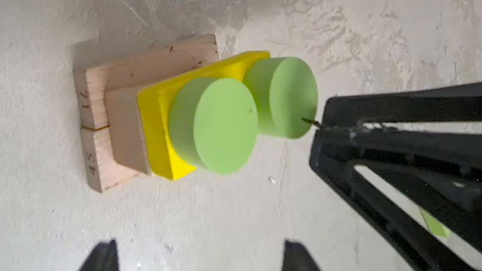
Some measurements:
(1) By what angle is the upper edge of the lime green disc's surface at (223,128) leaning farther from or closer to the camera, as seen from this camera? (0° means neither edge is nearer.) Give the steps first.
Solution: Normal (right, down, forward): [0.68, 0.09, -0.73]
Result: 6° closer to the camera
